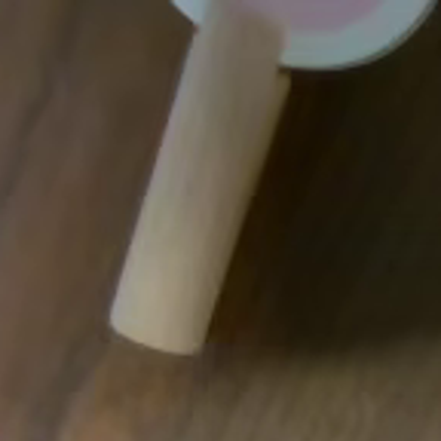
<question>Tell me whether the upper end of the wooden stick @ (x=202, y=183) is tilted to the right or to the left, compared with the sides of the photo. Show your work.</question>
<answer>Ends: upper (x=257, y=13); lower (x=151, y=347)
Result: right</answer>
